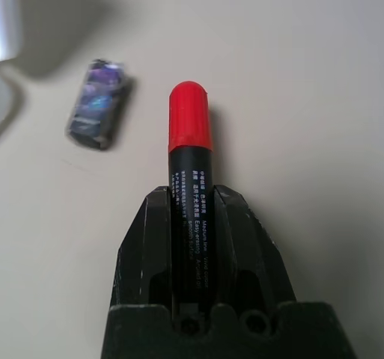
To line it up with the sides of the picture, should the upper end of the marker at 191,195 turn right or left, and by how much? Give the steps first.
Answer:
Ends: upper 187,81; lower 194,313
Result: Turn it right by 2°.
